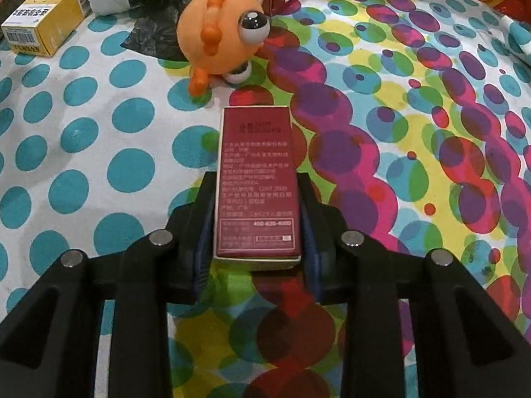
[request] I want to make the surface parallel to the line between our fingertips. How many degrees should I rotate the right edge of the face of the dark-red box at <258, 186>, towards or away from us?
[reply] Turn it 1° away from us.
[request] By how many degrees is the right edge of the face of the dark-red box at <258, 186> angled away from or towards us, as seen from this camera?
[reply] 0°.
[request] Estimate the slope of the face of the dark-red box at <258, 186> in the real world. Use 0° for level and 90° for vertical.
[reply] 2°.
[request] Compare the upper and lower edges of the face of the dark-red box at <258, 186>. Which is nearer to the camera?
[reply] The lower edge.
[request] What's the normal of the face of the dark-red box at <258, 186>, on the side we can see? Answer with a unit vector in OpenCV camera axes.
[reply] [0.02, -0.36, -0.93]
